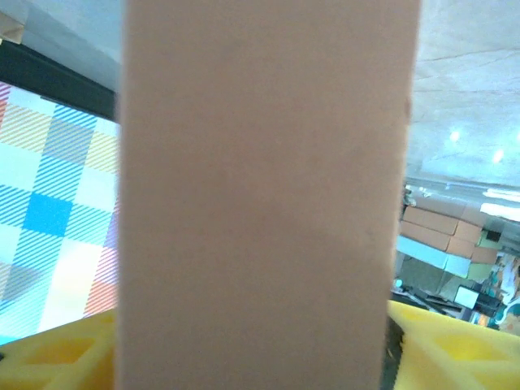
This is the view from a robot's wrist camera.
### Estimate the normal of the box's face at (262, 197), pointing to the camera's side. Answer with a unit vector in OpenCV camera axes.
(0.09, 0.13, -0.99)

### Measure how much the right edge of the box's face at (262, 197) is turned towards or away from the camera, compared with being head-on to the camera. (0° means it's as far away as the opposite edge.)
6 degrees away from the camera

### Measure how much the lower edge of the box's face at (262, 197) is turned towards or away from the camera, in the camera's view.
8 degrees away from the camera

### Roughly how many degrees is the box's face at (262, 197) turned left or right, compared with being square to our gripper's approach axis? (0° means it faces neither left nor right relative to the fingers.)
5 degrees right

